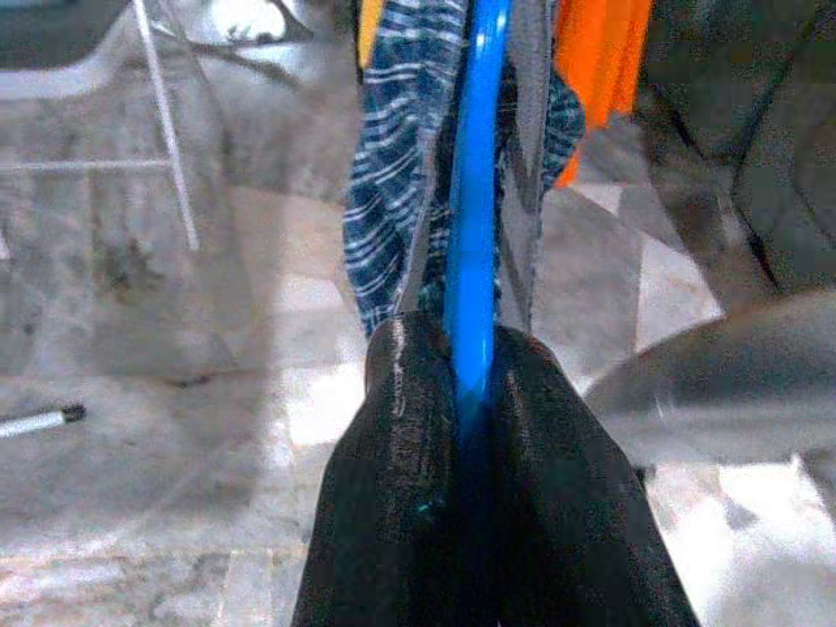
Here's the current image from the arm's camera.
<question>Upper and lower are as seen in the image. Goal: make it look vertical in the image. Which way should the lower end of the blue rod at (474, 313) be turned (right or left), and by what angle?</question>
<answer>0 deg</answer>
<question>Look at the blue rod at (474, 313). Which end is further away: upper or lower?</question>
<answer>the upper end</answer>
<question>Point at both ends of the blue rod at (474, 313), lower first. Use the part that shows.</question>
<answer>(475, 626) and (472, 0)</answer>
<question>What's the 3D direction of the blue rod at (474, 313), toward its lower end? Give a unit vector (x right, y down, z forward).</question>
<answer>x=-0.05, y=0.85, z=-0.53</answer>
